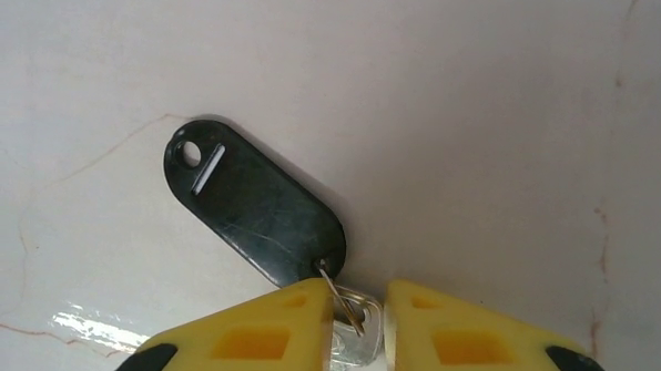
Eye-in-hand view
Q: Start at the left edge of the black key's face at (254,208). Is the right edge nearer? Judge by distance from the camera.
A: yes
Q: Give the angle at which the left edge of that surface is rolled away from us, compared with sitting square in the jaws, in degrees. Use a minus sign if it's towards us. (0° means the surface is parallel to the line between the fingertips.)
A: 13
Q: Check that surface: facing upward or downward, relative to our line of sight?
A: downward
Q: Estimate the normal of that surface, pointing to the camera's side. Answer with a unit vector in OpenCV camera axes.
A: x=-0.29, y=0.27, z=-0.92
